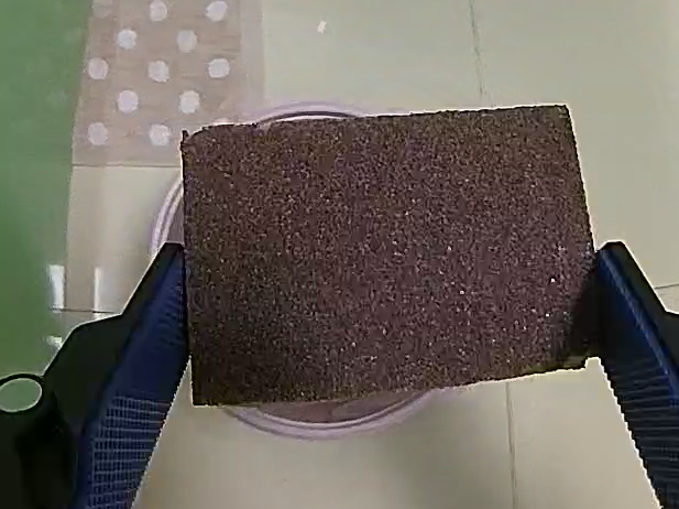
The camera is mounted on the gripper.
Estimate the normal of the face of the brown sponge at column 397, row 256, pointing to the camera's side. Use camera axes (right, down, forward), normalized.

[0.01, -0.13, -0.99]

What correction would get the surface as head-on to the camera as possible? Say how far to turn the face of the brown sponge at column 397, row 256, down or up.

turn it down by 7°

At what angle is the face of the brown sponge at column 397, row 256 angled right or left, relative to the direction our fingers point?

right by 5°

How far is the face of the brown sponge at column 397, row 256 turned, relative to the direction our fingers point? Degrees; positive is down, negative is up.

-37

